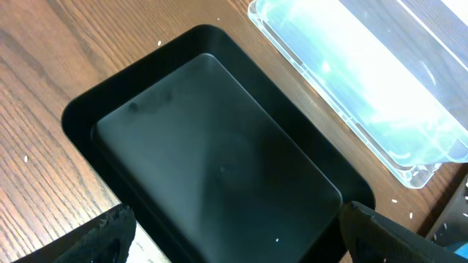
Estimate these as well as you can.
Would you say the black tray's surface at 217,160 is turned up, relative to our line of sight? Yes
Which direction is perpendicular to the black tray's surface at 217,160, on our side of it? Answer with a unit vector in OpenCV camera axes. x=0.18, y=-0.29, z=-0.94
